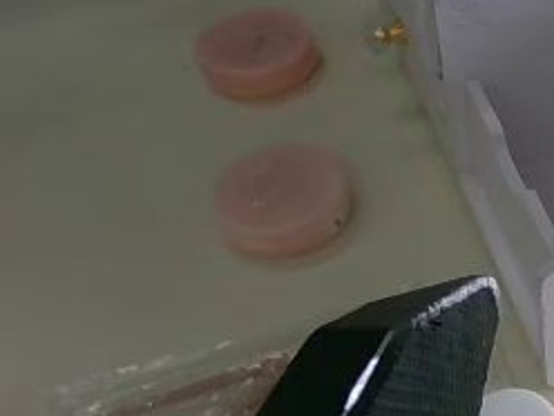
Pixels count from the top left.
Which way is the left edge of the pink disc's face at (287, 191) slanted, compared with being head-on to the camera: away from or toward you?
Away
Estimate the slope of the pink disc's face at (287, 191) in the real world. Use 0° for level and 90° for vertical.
4°
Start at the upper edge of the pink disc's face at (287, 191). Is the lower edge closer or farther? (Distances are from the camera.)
Closer
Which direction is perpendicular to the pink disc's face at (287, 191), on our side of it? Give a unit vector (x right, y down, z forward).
[-0.25, -0.66, -0.71]
